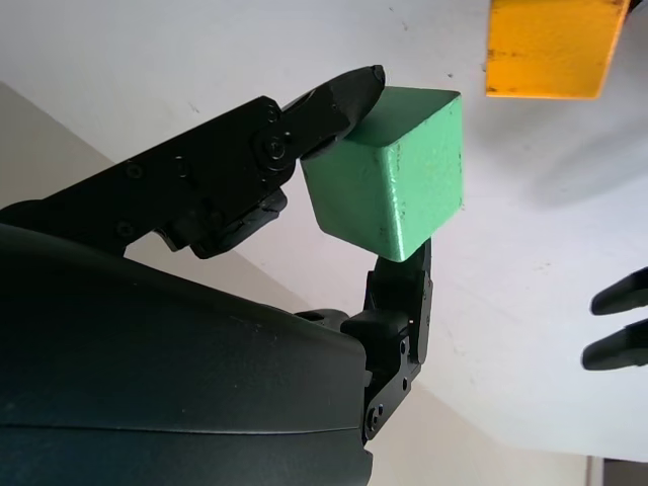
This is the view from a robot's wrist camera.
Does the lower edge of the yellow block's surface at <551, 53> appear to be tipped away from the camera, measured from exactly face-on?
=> yes
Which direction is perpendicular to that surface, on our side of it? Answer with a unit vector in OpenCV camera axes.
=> [-0.48, 0.71, -0.51]
